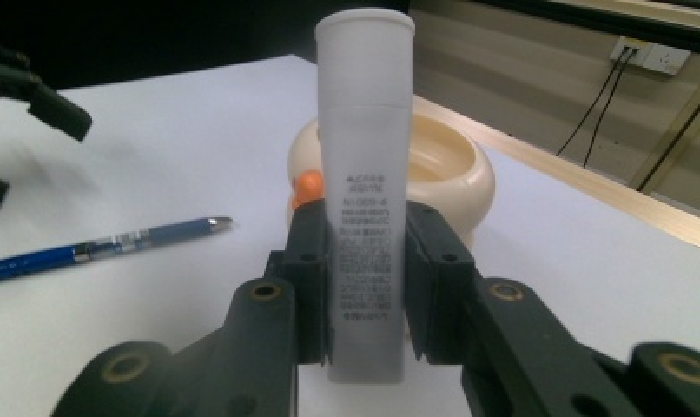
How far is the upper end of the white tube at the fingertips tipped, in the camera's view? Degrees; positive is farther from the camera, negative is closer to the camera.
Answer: -4
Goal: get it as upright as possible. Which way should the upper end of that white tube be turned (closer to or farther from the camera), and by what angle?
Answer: Turn it 32° closer to the camera
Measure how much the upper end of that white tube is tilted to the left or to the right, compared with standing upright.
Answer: 12° to the left
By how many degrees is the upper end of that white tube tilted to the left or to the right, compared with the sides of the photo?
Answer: 0°
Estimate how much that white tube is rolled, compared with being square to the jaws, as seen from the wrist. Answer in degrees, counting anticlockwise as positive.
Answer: 1
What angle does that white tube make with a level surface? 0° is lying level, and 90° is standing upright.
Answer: 57°
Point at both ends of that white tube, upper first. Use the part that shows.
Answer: (366, 9) and (367, 382)
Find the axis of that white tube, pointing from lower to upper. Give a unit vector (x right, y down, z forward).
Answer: x=0.00, y=-1.00, z=-0.09
